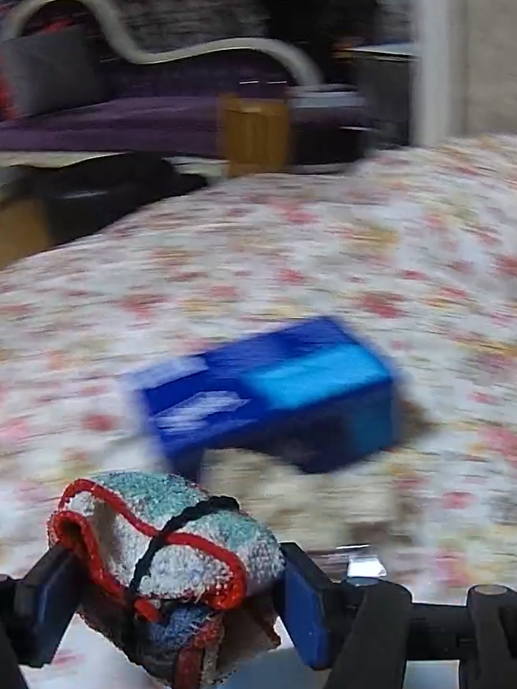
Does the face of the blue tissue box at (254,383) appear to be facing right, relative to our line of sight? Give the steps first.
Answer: Normal (right, down, forward): x=-0.10, y=-0.83, z=-0.54
Result: no
